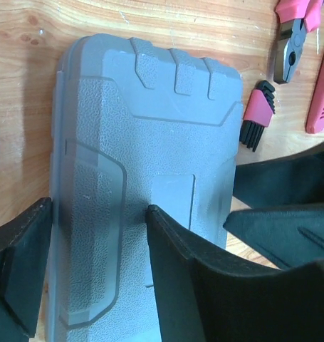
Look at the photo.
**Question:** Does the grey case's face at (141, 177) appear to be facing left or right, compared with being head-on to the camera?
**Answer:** right

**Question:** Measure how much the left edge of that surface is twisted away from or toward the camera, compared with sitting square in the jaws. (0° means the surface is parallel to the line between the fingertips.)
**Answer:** toward by 28°

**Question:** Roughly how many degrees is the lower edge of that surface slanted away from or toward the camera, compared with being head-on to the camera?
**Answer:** away by 9°

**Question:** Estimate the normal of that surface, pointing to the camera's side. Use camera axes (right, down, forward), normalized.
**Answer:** [0.64, 0.11, -0.76]

